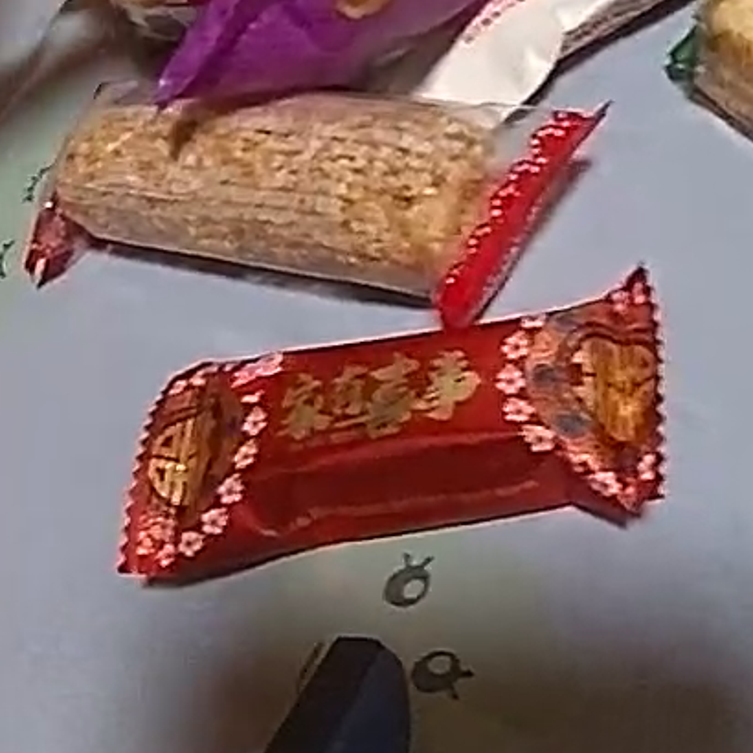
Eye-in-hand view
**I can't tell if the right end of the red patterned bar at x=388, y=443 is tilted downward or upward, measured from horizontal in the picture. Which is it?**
up

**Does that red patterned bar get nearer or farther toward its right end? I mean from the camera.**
nearer

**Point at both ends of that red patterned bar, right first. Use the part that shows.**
x=677, y=393 and x=101, y=492

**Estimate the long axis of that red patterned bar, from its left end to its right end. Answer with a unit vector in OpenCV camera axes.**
x=0.92, y=-0.17, z=-0.34

